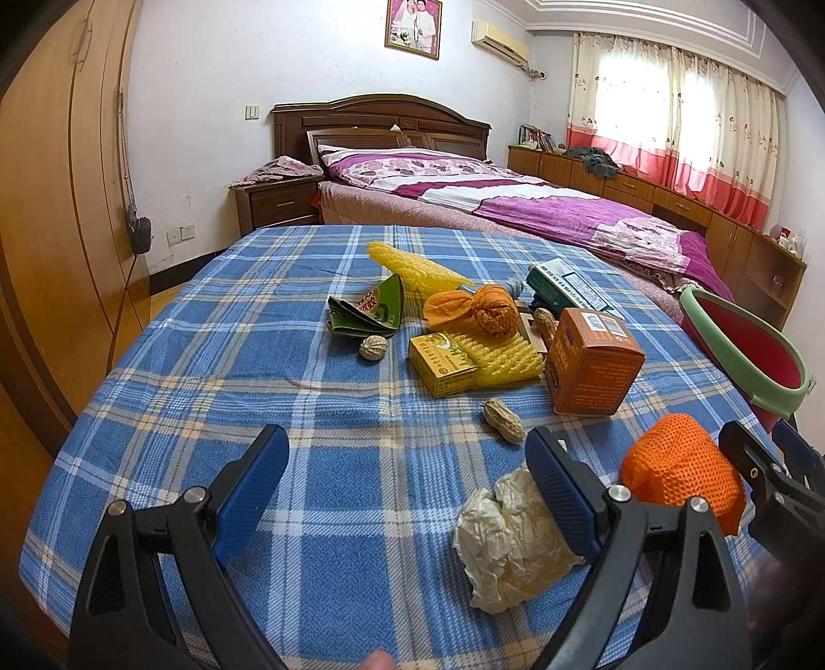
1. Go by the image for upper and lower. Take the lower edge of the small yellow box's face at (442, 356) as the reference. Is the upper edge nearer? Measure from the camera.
no
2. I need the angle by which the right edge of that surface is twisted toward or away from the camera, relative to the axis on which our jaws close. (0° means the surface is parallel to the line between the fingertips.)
1 deg toward the camera
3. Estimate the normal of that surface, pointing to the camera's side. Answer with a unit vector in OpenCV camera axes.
[0.01, -0.82, -0.58]
